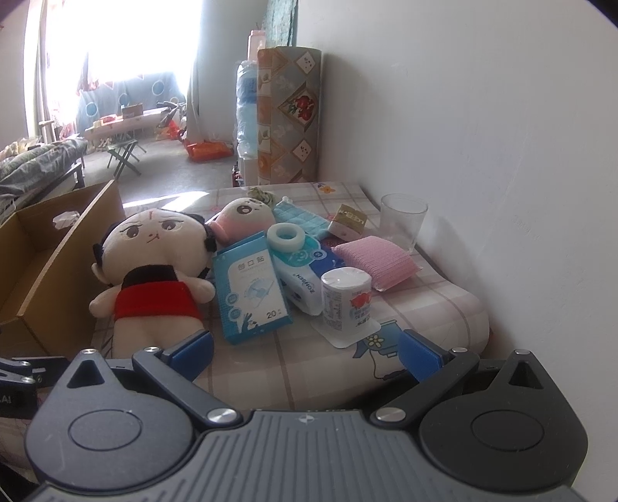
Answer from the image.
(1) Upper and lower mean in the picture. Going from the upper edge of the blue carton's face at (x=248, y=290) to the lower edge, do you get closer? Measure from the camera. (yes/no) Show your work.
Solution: Normal (right, down, forward): [-0.20, -0.57, -0.79]
Result: yes
